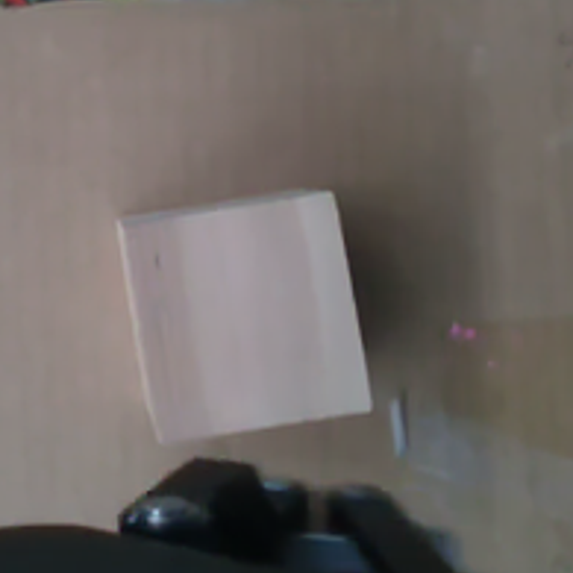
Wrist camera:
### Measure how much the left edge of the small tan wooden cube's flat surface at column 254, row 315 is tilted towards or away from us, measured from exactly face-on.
Towards us by 8 degrees

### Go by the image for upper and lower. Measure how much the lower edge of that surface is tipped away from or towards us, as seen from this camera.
Away from us by 6 degrees

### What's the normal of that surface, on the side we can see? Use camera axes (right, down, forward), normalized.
x=0.16, y=0.08, z=-0.98

